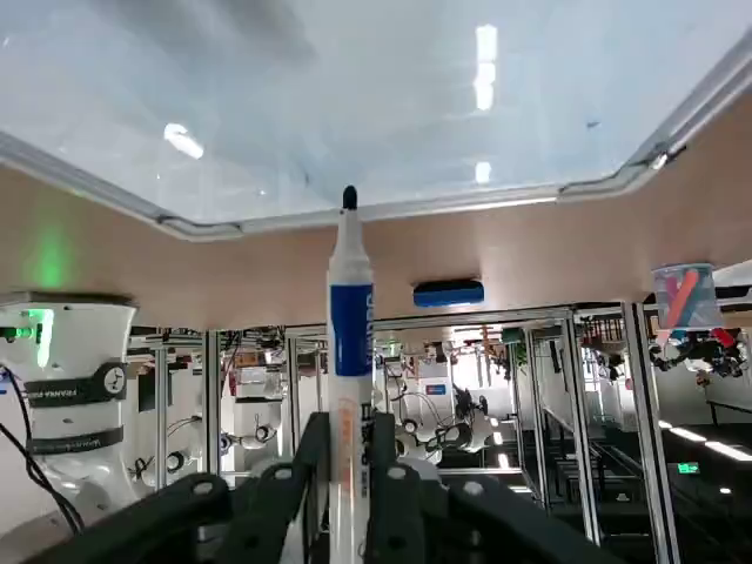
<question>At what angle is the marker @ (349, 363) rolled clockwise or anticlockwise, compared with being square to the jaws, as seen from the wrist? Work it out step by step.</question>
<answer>Ends: upper (349, 186); lower (350, 563)
Axis, lower to upper (right, down, forward): [0.00, -1.00, -0.01]
Fingers: [0.02, -0.11, 0.99]
Result: 0 deg</answer>
